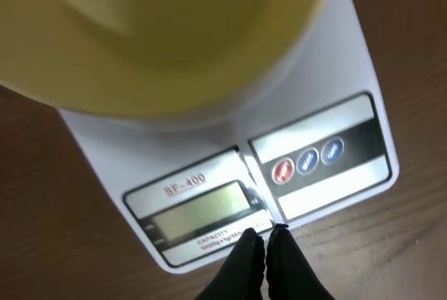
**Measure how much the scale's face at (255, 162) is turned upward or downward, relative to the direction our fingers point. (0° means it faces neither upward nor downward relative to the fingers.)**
upward by 8 degrees

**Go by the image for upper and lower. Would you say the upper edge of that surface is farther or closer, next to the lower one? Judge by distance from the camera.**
closer

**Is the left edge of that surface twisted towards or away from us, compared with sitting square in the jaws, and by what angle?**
towards us by 6 degrees

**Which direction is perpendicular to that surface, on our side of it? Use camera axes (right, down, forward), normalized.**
x=-0.05, y=0.30, z=-0.95

